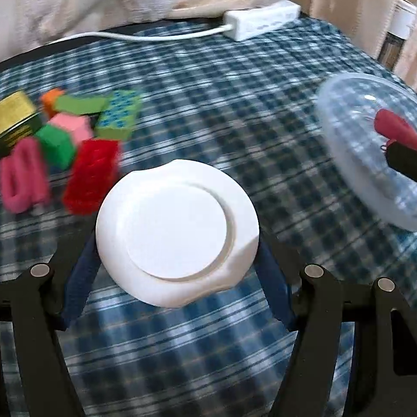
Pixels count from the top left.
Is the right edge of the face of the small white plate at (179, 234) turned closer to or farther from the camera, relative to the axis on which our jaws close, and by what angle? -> 0 deg.
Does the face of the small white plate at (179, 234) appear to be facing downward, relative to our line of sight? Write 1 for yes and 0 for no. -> 0
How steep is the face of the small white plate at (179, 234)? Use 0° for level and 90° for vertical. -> 8 deg.
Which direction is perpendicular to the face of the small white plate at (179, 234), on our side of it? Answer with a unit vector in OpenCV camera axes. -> x=0.13, y=-0.36, z=-0.93
